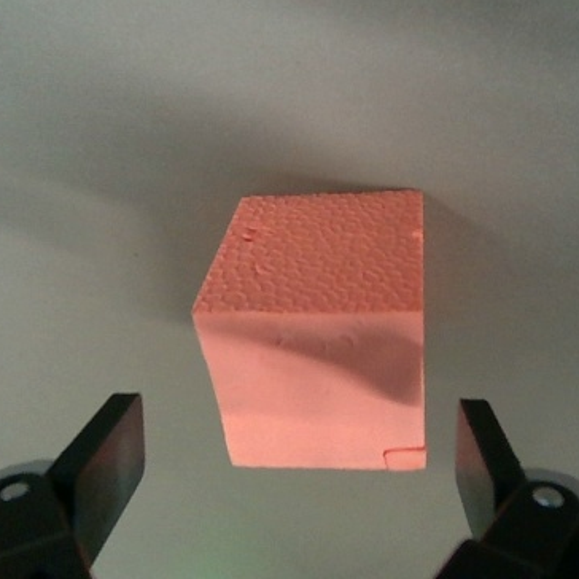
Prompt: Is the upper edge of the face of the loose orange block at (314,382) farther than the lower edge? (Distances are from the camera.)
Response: nope

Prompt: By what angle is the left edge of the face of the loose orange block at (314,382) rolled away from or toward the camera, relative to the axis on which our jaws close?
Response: 5° away

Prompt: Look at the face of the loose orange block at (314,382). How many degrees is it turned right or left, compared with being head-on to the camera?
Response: 9° left

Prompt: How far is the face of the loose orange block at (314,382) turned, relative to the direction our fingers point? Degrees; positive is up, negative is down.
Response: -26

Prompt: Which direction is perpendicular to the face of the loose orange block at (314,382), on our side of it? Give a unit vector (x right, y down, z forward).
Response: (-0.14, 0.62, -0.77)

